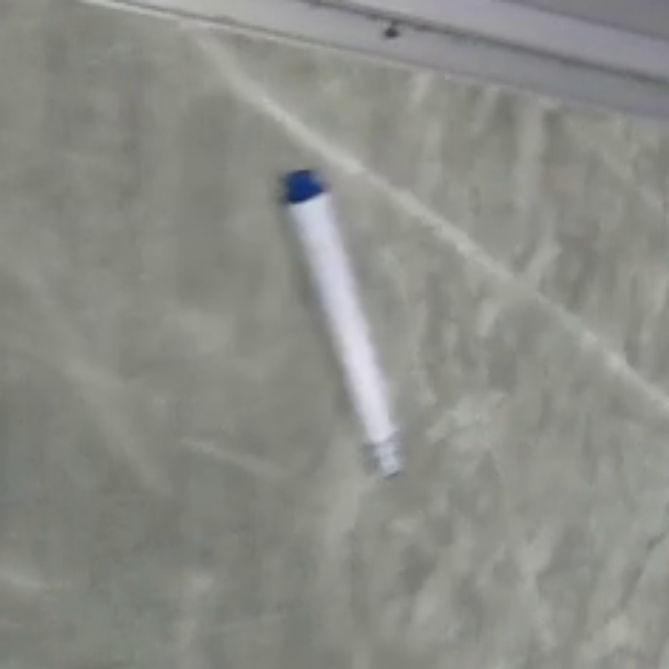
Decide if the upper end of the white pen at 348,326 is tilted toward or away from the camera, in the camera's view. Toward.
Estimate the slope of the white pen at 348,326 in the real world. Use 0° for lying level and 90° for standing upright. 0 degrees.
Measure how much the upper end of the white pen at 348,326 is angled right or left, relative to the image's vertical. 17 degrees left.
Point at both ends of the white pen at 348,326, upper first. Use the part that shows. 299,170 and 393,474
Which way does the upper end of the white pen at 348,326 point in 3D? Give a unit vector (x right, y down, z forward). [-0.29, -0.87, -0.40]
